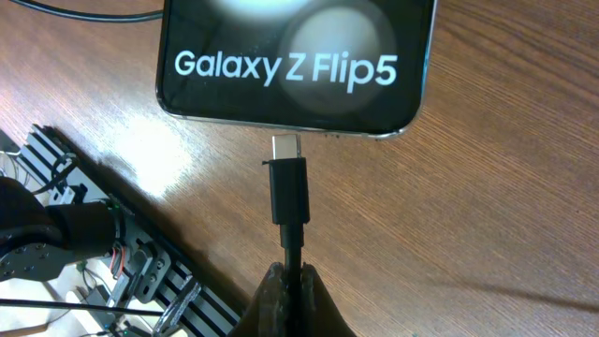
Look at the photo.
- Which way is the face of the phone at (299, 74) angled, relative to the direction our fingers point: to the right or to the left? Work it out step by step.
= Normal (right, down, forward): (-0.21, 0.03, -0.98)
Fingers: (0.00, -0.42, 0.91)
Result: Left
